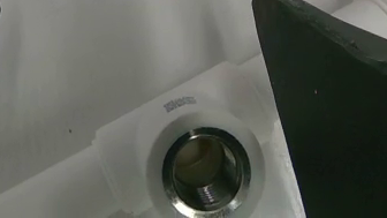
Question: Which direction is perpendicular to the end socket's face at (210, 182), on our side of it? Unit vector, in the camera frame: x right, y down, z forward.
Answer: x=0.15, y=0.02, z=-0.99

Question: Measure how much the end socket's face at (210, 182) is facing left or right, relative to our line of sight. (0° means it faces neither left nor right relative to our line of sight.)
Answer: 10° right

